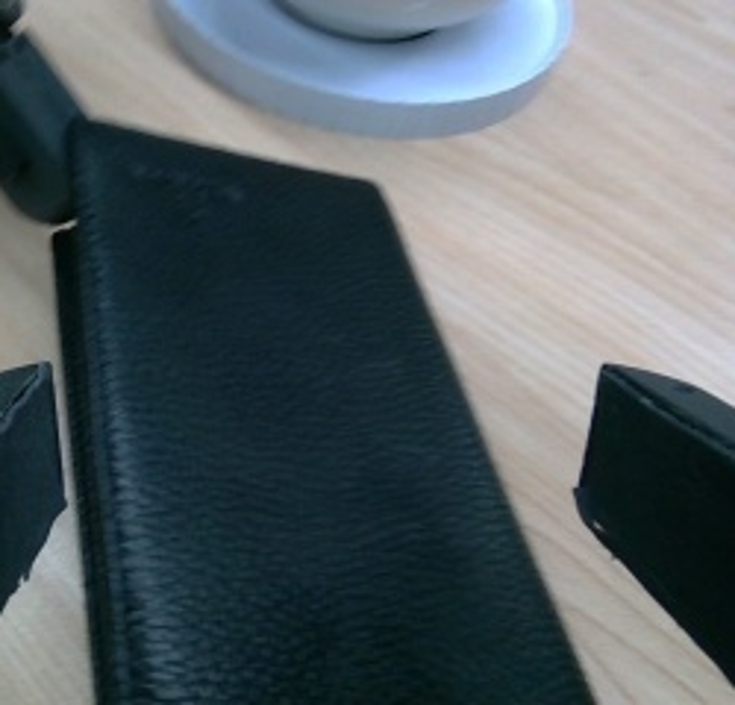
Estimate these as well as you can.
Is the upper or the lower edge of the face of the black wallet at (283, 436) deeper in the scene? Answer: The upper edge.
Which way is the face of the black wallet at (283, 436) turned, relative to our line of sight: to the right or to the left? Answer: To the right.
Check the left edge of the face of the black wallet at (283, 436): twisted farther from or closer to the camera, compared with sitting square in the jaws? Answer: Closer to the camera.
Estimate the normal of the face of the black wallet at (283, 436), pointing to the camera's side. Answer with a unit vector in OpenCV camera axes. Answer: (0.41, -0.54, -0.73)
